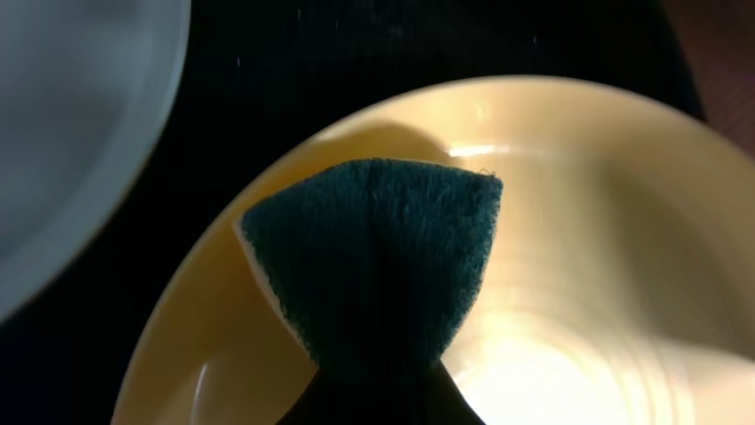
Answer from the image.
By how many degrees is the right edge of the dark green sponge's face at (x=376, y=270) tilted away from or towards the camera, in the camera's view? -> away by 1 degree
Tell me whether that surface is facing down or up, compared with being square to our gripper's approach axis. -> up
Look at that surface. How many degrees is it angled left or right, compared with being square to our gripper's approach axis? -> right by 1 degree
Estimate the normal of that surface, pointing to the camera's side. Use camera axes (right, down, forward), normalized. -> [0.01, -0.24, -0.97]
